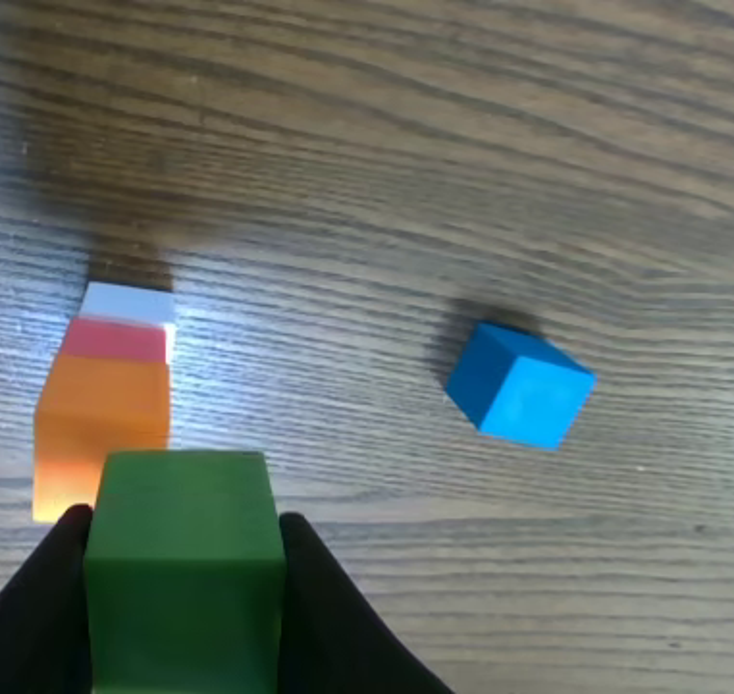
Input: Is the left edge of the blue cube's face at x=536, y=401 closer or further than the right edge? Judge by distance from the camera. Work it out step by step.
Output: Normal (right, down, forward): [0.26, 0.36, -0.90]
Result: closer
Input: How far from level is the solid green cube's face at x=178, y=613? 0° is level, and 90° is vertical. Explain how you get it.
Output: Normal (right, down, forward): [0.28, 0.26, -0.92]
Up: [0.29, 0.39, -0.87]
Result: 8°
